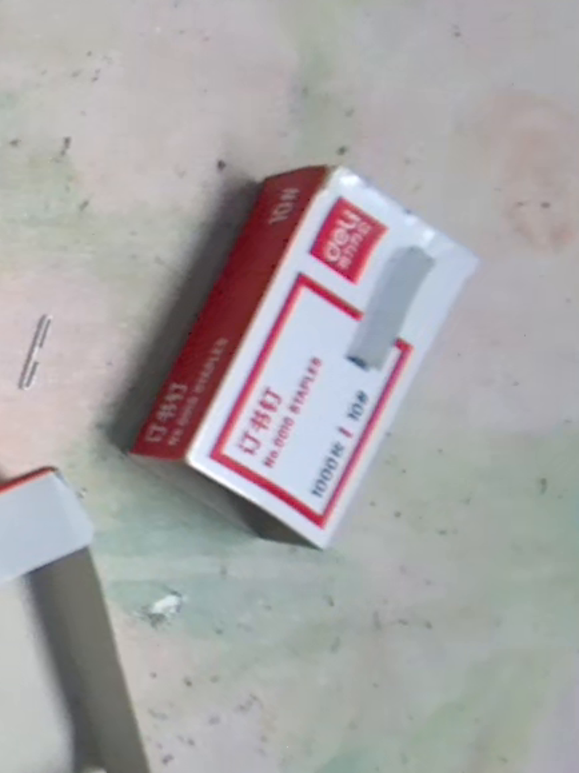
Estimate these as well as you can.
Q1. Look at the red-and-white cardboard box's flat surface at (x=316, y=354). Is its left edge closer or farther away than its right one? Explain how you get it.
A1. Normal (right, down, forward): [0.73, 0.03, -0.68]
Result: Closer

